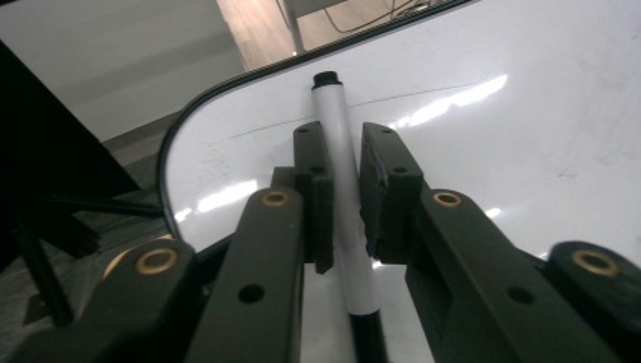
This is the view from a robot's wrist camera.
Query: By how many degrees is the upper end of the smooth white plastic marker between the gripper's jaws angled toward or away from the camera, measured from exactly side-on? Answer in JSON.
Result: {"direction": "toward", "degrees": 4}
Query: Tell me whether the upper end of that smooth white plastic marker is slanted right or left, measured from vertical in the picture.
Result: Left
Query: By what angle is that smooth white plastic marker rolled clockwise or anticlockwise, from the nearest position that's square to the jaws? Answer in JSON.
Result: {"direction": "anticlockwise", "degrees": 9}
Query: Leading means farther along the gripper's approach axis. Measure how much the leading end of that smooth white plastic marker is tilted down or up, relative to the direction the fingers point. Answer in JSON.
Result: {"direction": "up", "degrees": 73}
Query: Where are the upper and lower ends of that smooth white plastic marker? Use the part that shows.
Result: (329, 71) and (363, 315)
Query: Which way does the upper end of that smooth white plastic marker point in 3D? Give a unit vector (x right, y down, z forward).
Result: (-0.14, -0.99, -0.01)
